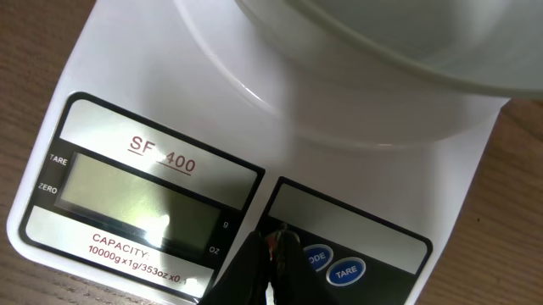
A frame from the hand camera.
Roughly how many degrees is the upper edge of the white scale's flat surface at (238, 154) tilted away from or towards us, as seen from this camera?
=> 7 deg towards
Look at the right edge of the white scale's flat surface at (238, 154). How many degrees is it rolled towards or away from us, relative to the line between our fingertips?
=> 6 deg away
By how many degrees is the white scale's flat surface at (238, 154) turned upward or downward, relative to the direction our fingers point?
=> 20 deg up
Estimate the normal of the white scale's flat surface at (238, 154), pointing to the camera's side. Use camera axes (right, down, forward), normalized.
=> (0.09, 0.11, -0.99)
